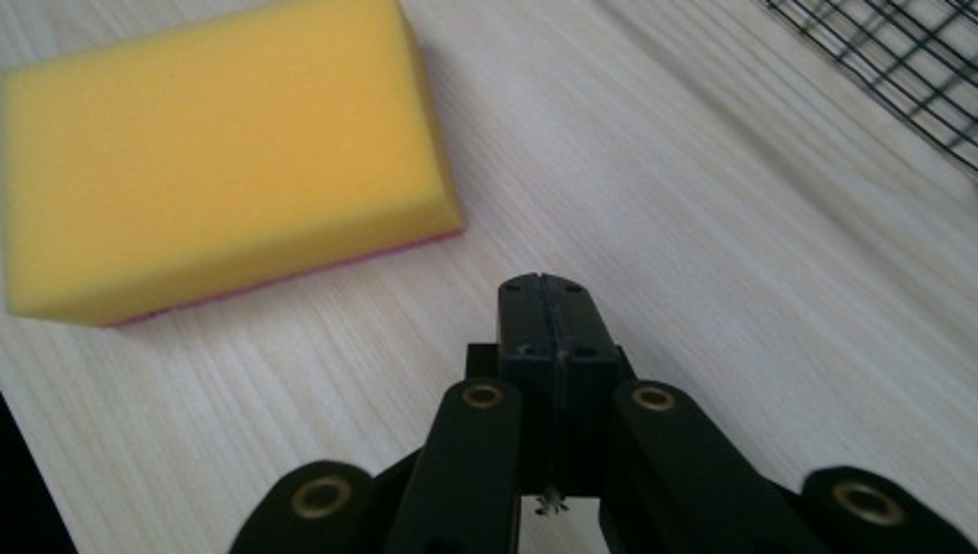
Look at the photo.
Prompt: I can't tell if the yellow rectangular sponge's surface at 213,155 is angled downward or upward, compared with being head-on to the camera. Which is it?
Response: up

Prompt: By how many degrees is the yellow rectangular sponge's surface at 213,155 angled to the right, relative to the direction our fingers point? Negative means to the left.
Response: -5

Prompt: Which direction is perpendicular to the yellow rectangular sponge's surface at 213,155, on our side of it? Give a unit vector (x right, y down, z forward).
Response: [-0.07, -0.23, -0.97]

